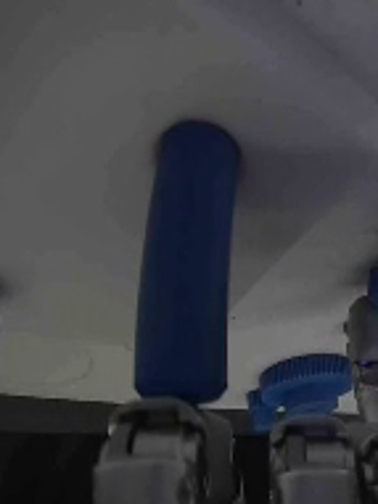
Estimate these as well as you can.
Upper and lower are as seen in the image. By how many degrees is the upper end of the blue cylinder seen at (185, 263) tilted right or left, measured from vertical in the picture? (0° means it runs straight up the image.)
4° right
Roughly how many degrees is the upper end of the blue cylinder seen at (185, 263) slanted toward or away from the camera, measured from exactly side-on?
31° away
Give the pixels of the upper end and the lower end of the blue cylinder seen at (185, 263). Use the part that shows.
(203, 122) and (181, 403)
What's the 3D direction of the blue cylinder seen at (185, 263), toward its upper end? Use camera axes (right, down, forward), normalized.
x=0.08, y=-0.87, z=0.49
